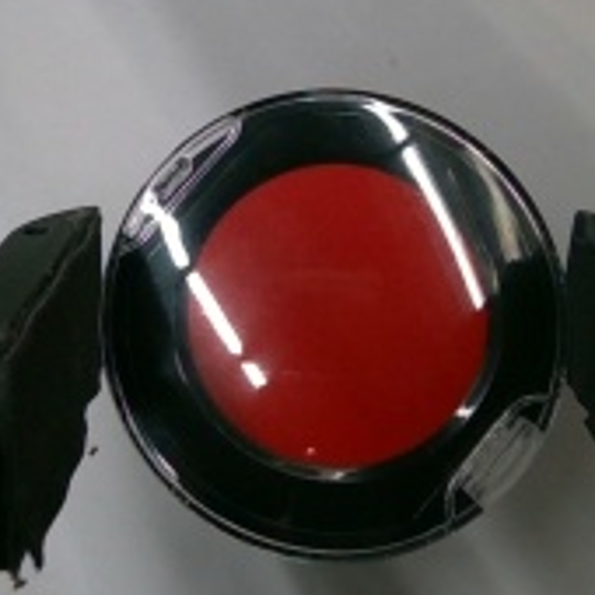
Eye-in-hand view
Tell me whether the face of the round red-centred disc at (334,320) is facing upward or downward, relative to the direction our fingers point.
Up.
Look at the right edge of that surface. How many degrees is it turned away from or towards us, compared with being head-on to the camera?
Away by 4°.
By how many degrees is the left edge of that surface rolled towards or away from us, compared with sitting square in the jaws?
Away by 2°.
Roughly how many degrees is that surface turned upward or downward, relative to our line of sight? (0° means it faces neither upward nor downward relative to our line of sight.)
Up by 5°.
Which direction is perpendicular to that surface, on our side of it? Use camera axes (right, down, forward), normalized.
(0.02, -0.12, -0.99)
